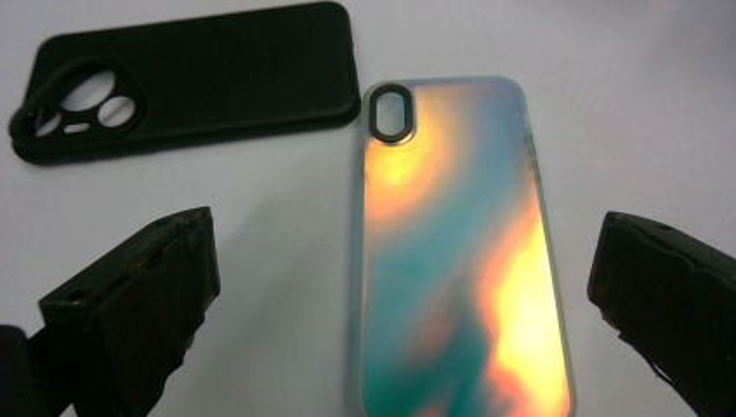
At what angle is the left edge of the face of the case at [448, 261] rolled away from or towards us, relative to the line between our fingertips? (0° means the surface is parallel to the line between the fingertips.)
Away from us by 3 deg
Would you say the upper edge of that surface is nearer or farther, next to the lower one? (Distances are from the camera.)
Farther
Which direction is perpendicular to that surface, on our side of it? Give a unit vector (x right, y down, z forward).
(-0.05, -0.34, -0.94)
